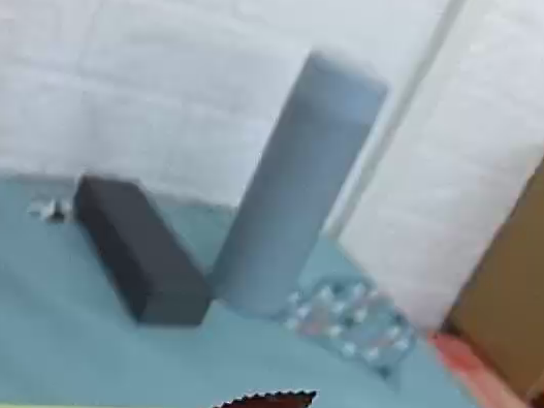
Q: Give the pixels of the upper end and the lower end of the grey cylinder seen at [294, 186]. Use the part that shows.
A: [351, 64] and [238, 310]
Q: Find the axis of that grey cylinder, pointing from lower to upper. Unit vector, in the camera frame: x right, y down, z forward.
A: (0.38, -0.86, -0.33)
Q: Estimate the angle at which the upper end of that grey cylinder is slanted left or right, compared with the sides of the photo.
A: 25 degrees right
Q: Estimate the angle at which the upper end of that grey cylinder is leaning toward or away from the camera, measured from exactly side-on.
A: 18 degrees toward
